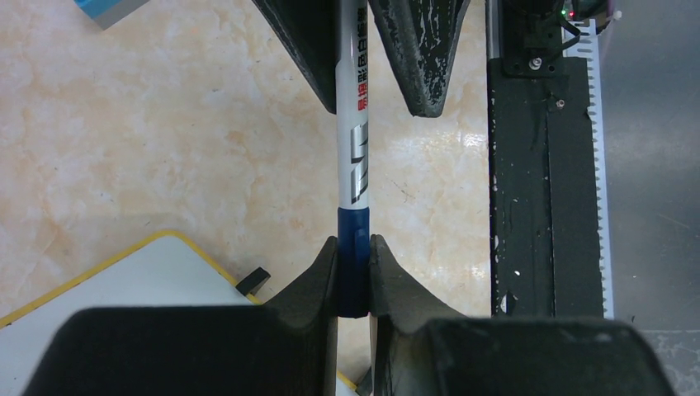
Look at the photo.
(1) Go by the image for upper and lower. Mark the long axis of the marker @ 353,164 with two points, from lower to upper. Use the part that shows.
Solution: 354,317 and 352,0
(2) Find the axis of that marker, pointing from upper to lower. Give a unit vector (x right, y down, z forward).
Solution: (0.01, 0.98, 0.20)
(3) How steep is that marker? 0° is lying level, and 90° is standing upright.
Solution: 18 degrees
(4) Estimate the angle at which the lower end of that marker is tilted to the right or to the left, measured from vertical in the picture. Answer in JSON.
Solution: {"direction": "none", "degrees": 0}
